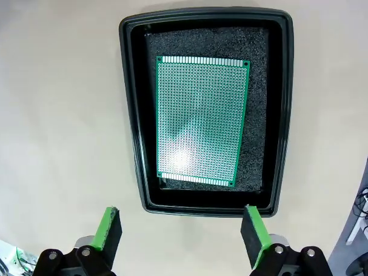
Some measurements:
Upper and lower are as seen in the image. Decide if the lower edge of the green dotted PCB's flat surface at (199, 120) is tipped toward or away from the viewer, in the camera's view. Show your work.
Normal (right, down, forward): [-0.16, 0.33, -0.93]
Result: Away

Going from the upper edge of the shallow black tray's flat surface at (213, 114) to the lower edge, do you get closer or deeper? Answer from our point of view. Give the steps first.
Normal (right, down, forward): [-0.15, 0.32, -0.94]
Result: Deeper

